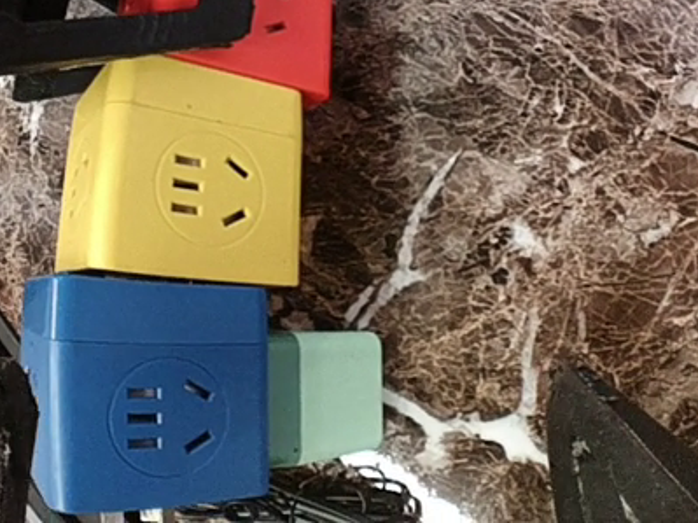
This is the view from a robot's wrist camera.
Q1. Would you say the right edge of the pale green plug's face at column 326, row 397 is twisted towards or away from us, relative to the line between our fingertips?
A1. away

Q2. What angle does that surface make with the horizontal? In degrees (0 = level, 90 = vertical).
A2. 51 deg

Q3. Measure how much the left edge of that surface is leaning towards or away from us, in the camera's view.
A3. towards by 34 deg

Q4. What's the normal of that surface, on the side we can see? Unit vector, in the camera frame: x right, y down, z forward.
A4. x=0.59, y=-0.02, z=-0.81

